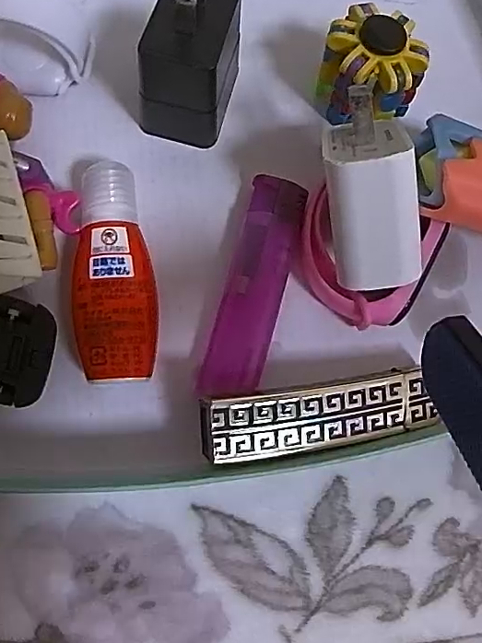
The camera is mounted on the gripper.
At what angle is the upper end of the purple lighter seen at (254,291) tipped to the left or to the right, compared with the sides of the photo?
right by 14 degrees
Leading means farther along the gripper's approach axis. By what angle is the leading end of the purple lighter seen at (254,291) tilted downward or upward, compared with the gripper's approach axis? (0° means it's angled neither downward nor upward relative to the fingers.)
up by 52 degrees
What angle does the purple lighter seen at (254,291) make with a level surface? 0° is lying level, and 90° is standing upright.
3 degrees
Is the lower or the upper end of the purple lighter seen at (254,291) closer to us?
lower
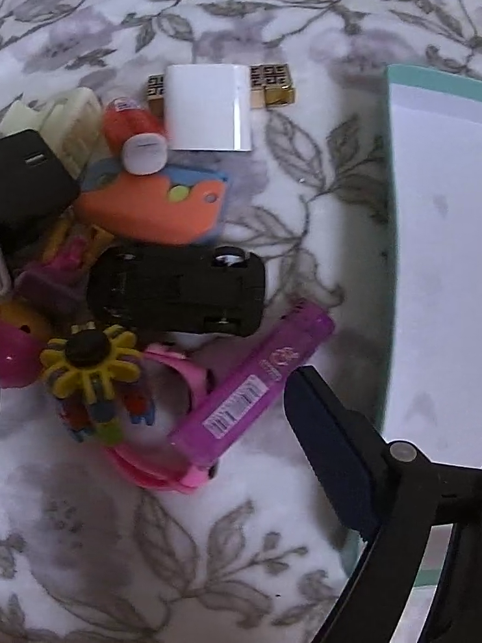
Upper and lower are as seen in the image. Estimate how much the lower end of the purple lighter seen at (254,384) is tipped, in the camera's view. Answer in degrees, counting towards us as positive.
19
